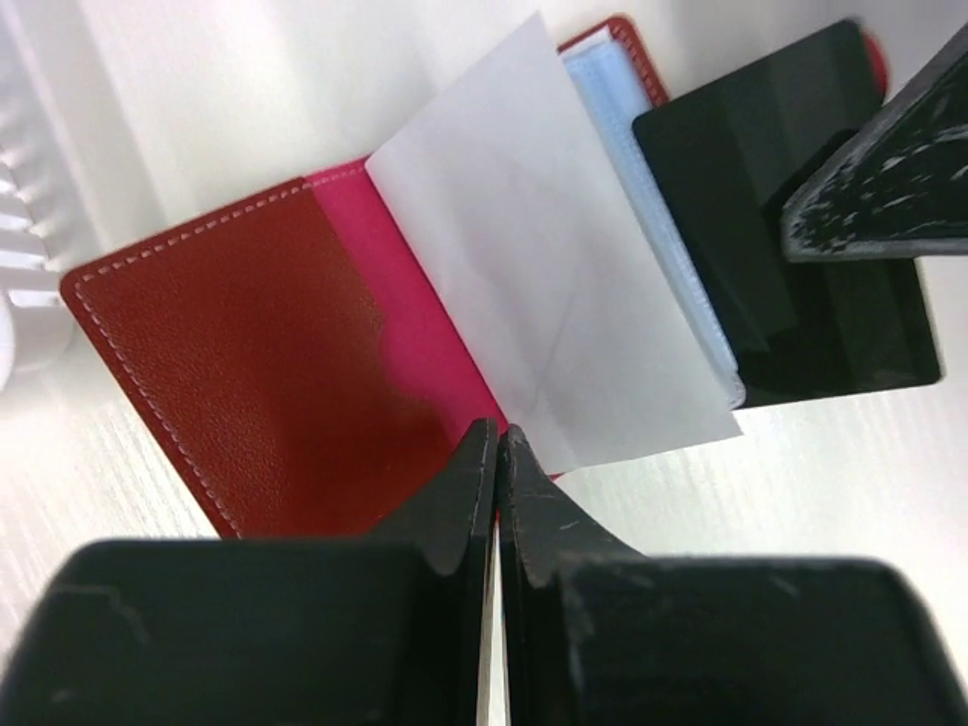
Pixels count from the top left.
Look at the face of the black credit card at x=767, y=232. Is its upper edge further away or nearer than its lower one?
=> Nearer
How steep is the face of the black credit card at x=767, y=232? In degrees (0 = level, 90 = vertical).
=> 38 deg
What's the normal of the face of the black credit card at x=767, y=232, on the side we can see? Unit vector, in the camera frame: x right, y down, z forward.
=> [-0.49, 0.37, -0.79]
